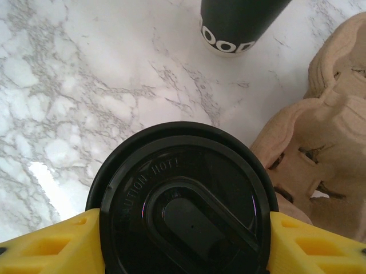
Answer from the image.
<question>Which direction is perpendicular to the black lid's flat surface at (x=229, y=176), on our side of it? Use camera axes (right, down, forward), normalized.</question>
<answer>(0.05, -0.26, -0.96)</answer>
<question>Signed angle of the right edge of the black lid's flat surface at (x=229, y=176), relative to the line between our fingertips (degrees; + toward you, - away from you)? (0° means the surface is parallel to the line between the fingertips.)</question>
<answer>-3</answer>
